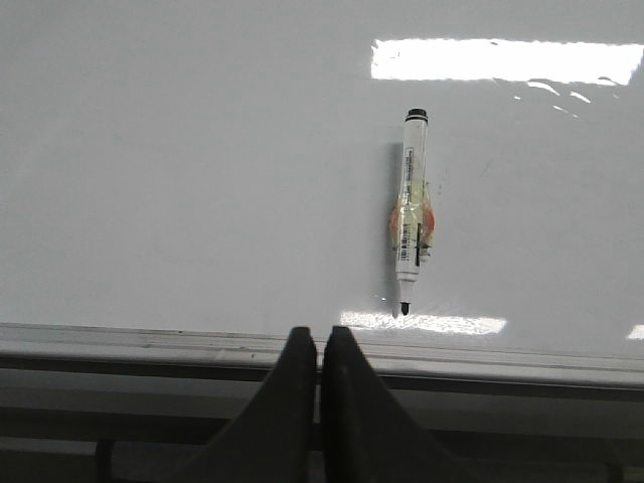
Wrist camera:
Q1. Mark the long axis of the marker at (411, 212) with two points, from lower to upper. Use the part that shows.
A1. (406, 314) and (416, 109)

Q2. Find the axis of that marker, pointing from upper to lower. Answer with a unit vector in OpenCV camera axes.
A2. (-0.08, 0.99, -0.13)

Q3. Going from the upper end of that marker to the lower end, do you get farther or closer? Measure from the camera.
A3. closer

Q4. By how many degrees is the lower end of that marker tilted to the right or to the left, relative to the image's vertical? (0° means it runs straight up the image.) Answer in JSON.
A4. {"direction": "left", "degrees": 3}

